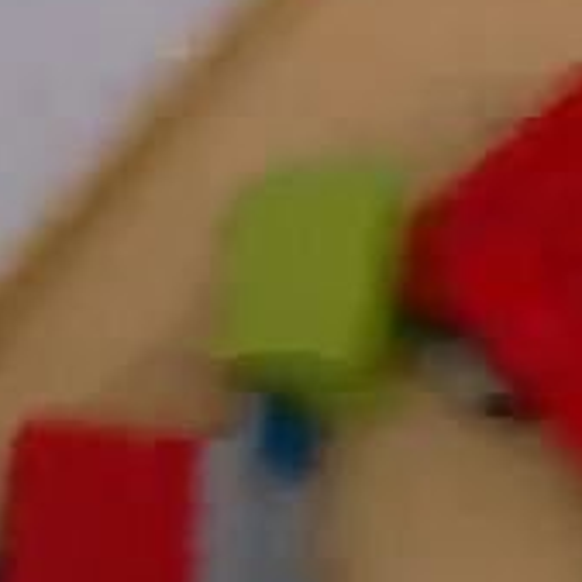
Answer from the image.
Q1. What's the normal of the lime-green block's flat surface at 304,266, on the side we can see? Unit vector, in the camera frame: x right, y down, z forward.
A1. x=-0.30, y=-0.41, z=-0.86

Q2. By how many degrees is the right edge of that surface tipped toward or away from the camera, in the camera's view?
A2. Toward by 19 degrees

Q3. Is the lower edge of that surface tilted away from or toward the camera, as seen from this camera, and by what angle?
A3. Toward by 26 degrees

